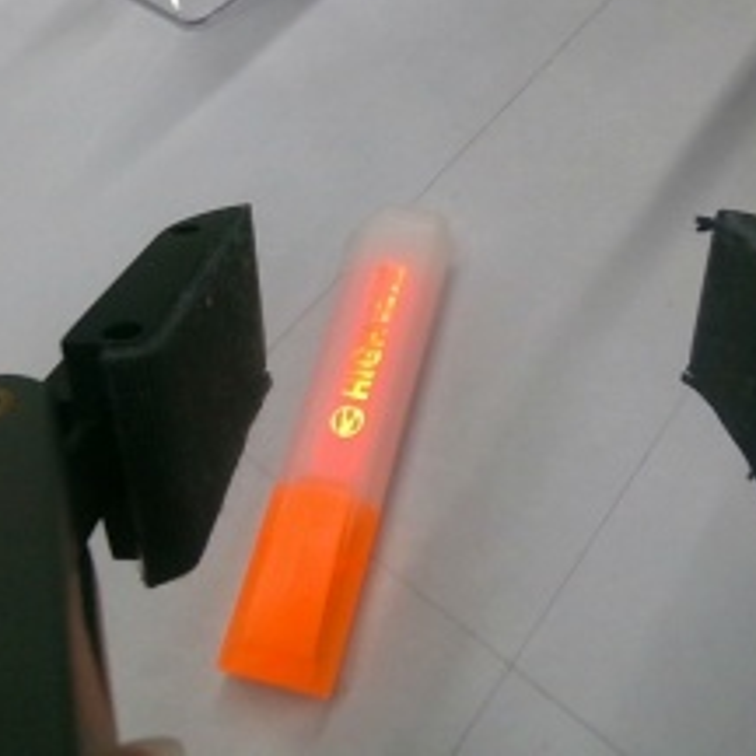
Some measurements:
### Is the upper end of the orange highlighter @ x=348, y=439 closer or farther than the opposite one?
Farther.

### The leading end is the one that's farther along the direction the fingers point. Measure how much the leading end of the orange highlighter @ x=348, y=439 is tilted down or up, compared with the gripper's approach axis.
44 degrees up.

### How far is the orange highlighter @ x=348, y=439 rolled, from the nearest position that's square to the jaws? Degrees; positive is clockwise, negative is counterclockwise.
19

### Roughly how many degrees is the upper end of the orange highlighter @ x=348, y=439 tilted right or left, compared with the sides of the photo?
17 degrees right.

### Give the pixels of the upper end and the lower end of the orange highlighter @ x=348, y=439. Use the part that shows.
x=417, y=213 and x=273, y=688

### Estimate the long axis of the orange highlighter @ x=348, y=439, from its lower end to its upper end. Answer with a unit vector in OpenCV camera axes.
x=0.26, y=-0.88, z=0.39

